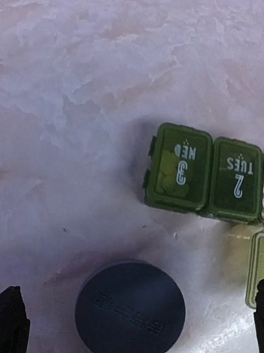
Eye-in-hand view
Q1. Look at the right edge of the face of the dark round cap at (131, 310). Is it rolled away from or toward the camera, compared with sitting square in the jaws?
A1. Away

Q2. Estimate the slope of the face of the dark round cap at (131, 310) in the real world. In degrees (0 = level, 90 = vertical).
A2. 2 deg

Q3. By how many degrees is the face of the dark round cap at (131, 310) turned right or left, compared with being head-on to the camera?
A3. Right by 6 deg

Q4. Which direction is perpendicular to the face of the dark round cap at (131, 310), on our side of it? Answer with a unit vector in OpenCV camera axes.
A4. (0.11, -0.28, -0.95)

